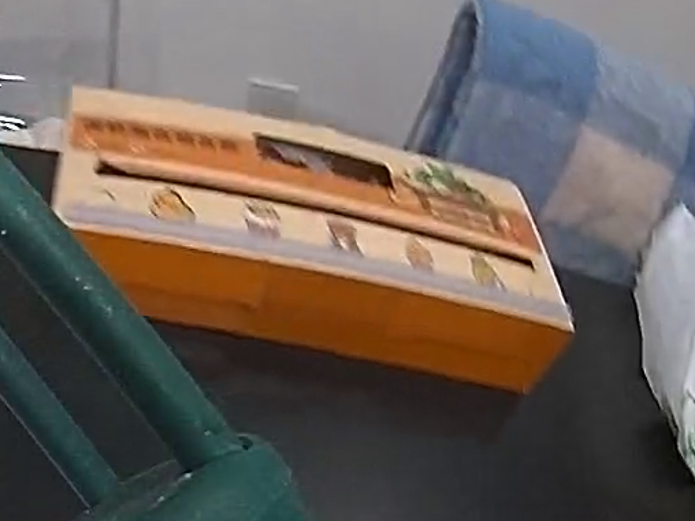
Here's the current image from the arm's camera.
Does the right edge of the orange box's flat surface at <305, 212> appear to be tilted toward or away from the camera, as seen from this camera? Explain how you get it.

Normal (right, down, forward): x=0.35, y=-0.70, z=-0.62
Result: away from the camera

